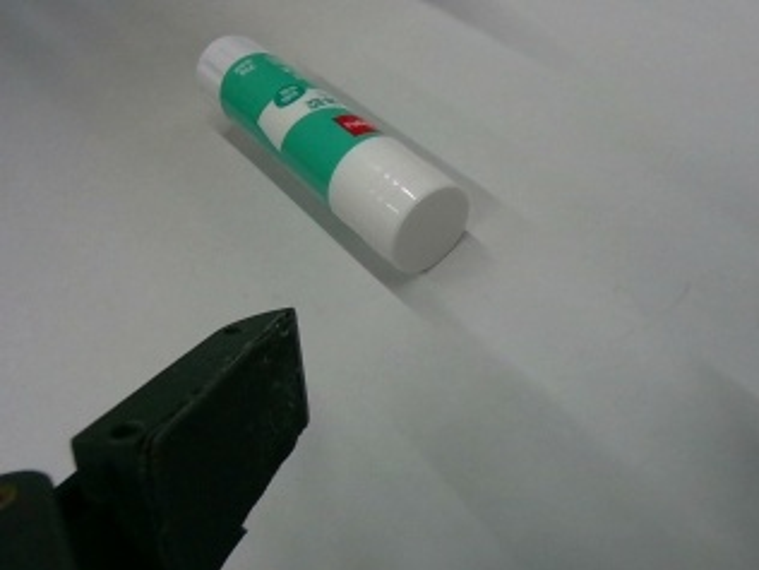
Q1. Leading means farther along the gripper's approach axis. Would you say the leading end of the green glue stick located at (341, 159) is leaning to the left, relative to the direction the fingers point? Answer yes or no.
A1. yes

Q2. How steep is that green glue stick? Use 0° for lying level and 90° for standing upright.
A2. 2 degrees

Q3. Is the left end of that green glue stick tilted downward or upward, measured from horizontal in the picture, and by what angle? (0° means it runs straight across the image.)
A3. up by 40 degrees

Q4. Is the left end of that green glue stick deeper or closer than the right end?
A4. deeper

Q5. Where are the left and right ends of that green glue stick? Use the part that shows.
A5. (207, 48) and (450, 249)

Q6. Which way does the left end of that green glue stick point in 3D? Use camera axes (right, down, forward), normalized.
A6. (-0.62, -0.59, 0.52)

